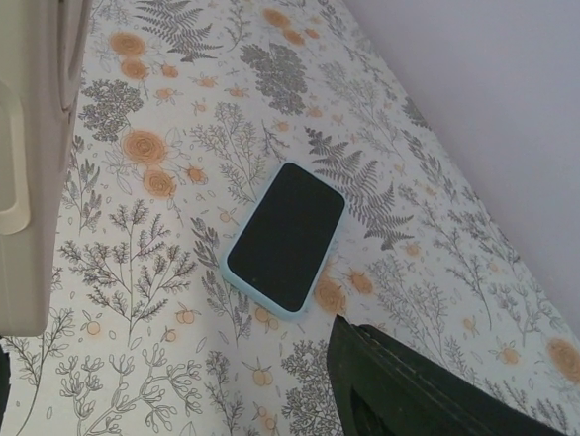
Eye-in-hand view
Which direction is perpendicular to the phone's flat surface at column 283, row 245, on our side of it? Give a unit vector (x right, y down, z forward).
(0.47, -0.50, -0.73)

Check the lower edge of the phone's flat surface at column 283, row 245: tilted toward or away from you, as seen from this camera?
toward

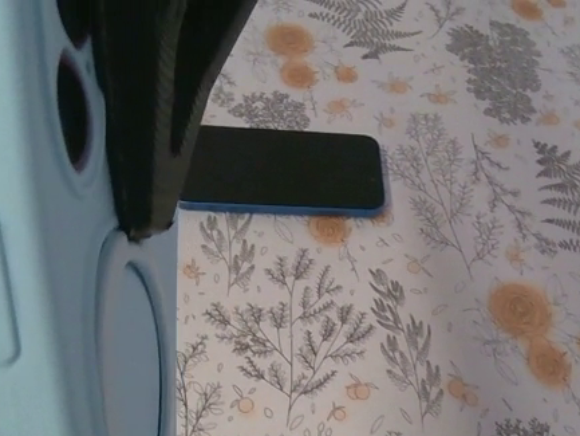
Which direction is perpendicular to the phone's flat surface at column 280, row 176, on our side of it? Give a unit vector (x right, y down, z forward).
(0.07, -0.59, -0.80)

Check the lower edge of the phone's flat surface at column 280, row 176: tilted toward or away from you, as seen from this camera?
toward

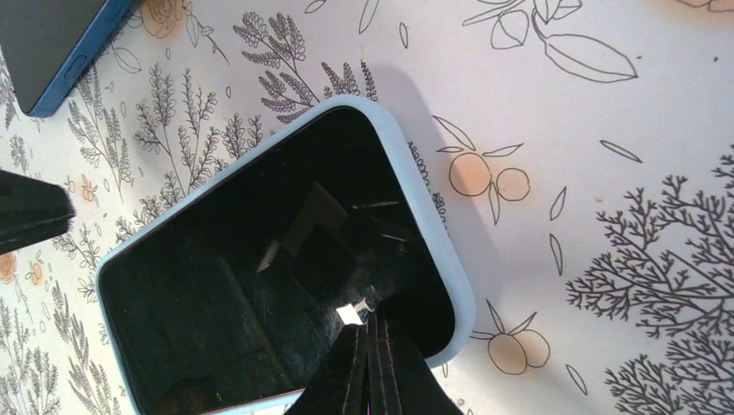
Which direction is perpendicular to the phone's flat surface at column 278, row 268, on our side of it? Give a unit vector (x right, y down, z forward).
(-0.44, 0.07, -0.89)

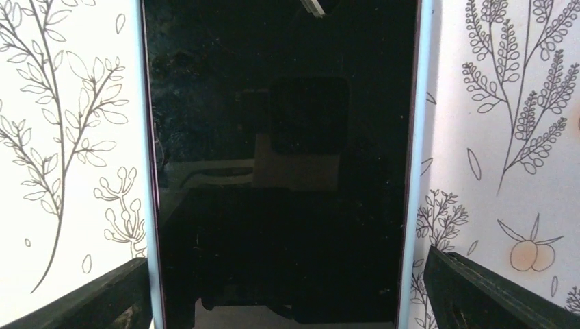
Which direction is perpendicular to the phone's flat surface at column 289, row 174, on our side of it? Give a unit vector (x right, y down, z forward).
(0.01, 0.14, -0.99)

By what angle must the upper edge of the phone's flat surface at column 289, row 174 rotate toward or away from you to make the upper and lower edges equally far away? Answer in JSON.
{"turn": "away", "degrees": 10}

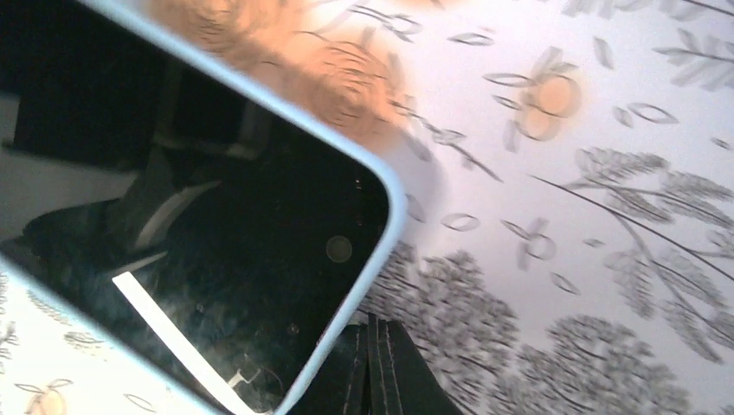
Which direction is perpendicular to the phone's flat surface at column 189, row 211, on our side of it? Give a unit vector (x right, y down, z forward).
(-0.14, 0.07, -0.99)

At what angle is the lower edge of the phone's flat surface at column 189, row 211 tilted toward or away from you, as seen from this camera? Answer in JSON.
{"direction": "away", "degrees": 5}

